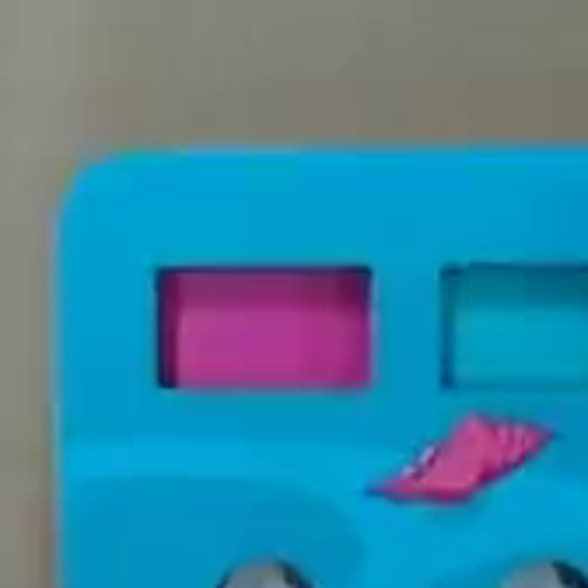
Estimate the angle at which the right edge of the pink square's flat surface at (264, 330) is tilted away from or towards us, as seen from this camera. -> 7 degrees towards.
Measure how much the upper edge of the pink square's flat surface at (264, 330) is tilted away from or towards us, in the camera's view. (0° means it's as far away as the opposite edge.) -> 5 degrees away.
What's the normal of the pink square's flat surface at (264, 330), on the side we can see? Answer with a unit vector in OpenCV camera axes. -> x=-0.10, y=-0.11, z=-0.99
